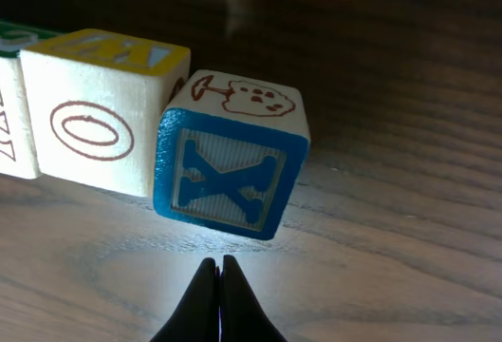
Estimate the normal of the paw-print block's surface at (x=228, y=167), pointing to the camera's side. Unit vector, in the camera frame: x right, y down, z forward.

x=-0.04, y=0.50, z=-0.86

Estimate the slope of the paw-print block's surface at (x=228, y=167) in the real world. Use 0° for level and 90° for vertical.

1°

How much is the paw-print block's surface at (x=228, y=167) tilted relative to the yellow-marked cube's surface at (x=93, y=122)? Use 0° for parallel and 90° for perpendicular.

3°

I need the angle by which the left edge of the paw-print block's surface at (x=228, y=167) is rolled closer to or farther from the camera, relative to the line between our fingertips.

farther by 8°

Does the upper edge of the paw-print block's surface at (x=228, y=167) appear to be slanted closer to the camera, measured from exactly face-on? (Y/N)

Y

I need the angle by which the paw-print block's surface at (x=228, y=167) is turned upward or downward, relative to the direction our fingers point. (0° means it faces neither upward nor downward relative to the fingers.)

down by 6°

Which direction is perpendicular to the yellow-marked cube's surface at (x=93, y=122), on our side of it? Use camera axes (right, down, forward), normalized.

x=-0.01, y=0.47, z=-0.88

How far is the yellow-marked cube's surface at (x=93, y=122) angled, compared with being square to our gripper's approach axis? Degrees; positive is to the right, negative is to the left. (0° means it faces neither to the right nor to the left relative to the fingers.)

-6

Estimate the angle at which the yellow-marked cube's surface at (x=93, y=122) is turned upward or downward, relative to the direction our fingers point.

down by 4°

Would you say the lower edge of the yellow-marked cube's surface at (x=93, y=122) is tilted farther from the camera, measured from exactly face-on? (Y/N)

Y

